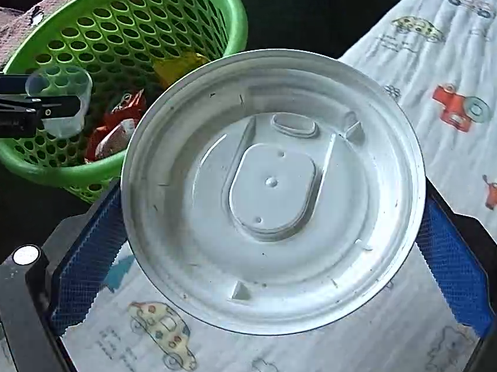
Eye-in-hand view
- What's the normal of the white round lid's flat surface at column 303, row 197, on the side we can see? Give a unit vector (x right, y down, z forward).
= x=-0.14, y=-0.30, z=-0.94
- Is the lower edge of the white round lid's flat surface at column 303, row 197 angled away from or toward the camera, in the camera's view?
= Toward the camera.
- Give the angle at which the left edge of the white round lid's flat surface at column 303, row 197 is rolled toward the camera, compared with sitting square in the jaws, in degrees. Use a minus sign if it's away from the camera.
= -6
